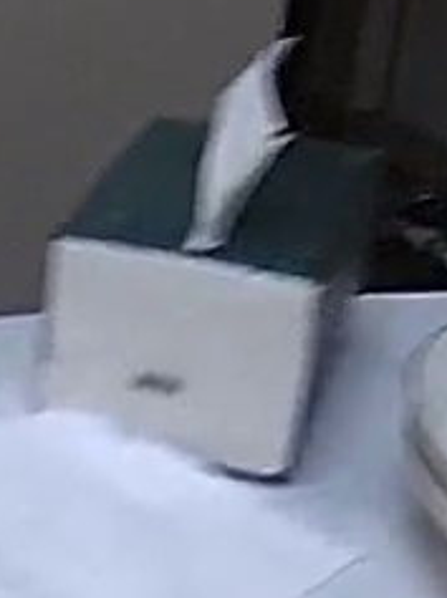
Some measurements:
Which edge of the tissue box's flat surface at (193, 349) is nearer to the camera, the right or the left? right
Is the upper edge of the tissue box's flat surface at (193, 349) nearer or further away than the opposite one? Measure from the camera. nearer
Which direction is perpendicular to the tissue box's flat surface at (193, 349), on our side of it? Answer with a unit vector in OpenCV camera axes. x=-0.21, y=0.34, z=-0.92
